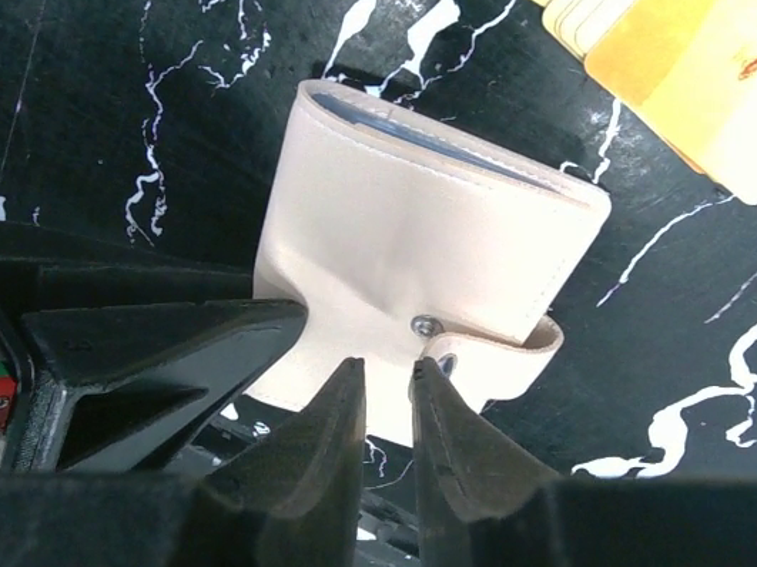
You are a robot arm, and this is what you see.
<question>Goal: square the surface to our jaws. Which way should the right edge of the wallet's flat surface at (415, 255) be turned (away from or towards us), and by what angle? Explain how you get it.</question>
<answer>Normal (right, down, forward): (-0.20, 0.60, -0.77)
Line between the fingertips: (1.00, -0.01, -0.01)
Result: Turn it away from us by 11°</answer>
